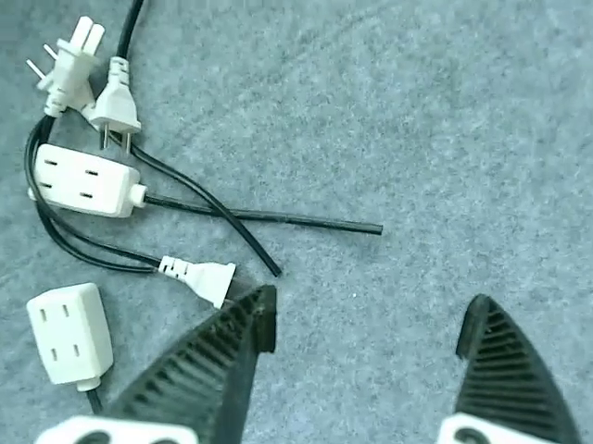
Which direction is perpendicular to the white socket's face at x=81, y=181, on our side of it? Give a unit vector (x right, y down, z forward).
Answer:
x=0.00, y=-0.05, z=-1.00
